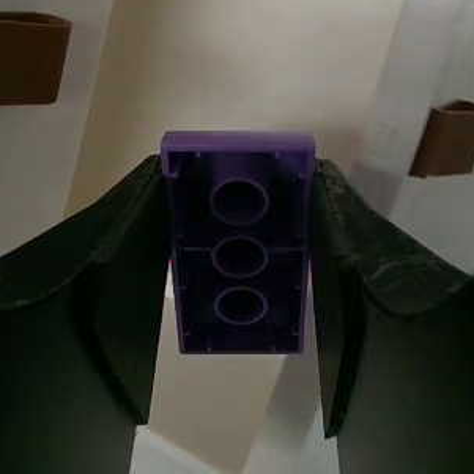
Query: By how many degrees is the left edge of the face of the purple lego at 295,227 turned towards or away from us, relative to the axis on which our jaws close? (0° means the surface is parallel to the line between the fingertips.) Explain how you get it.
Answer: Normal (right, down, forward): x=-0.02, y=0.55, z=-0.84
Line between the fingertips: x=1.00, y=0.01, z=-0.05
Result: Towards us by 2 degrees
